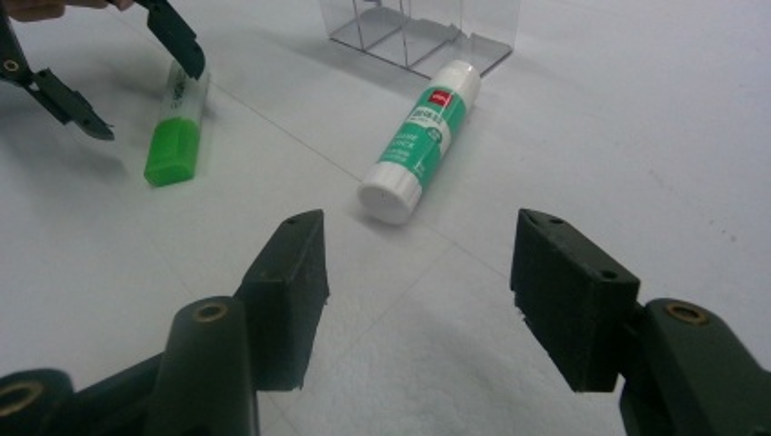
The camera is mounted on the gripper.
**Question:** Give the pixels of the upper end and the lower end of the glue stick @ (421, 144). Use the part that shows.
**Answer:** (467, 63) and (378, 218)

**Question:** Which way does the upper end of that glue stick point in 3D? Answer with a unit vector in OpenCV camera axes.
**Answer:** (0.43, -0.76, 0.49)

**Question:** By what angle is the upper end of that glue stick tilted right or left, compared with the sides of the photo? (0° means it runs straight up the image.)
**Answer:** right by 30°

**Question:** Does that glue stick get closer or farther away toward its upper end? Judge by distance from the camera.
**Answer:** farther away

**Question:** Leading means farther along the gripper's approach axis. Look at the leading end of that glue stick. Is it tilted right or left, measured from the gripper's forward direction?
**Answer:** right

